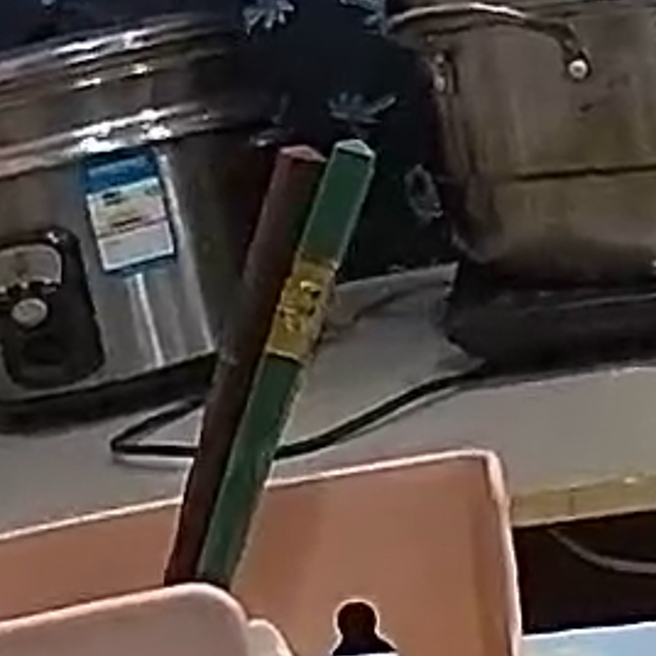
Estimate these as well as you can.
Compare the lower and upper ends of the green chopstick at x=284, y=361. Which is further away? the lower end
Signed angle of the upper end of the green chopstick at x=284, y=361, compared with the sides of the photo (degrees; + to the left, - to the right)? -18
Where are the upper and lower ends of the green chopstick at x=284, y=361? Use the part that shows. x=361, y=140 and x=213, y=585
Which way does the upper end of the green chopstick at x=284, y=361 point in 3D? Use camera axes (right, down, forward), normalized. x=0.30, y=-0.93, z=-0.20
